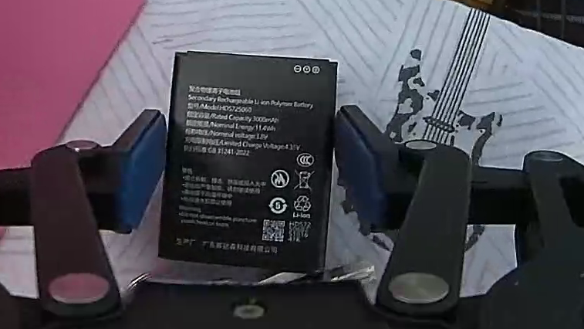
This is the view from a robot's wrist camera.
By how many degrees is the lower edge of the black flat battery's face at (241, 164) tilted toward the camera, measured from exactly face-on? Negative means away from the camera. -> 3
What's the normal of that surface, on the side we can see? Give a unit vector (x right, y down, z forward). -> [0.02, -0.05, -1.00]
